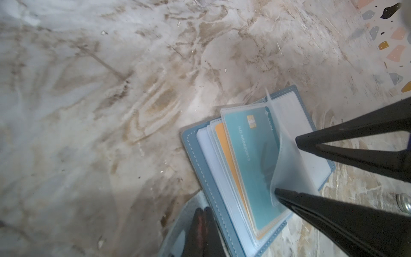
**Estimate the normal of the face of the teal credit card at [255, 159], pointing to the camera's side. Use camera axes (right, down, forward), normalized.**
[0.42, -0.26, -0.87]

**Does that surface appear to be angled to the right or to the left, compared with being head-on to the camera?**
To the right

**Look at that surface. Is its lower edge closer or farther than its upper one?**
Closer

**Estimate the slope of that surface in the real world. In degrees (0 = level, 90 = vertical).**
2 degrees

